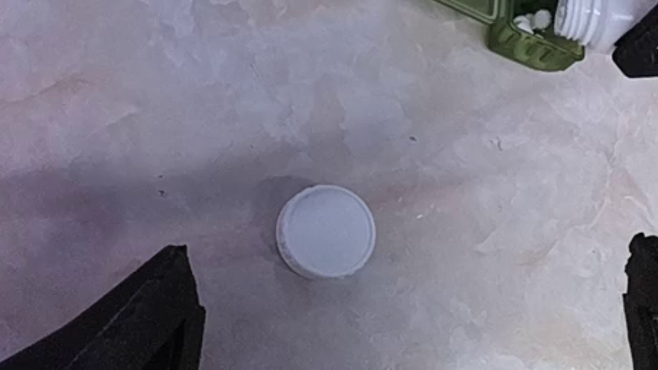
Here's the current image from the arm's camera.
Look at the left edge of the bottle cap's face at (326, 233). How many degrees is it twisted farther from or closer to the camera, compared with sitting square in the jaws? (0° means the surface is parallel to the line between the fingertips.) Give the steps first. Normal (right, down, forward): [0.26, -0.21, -0.94]
Line between the fingertips: [0.99, 0.00, -0.16]
Result: 24° closer to the camera
